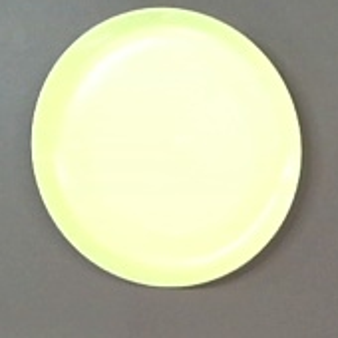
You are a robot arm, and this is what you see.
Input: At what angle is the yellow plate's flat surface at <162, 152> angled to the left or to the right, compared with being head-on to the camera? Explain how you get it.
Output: Normal (right, down, forward): x=-0.16, y=0.01, z=-0.99
Result: 10 deg to the left
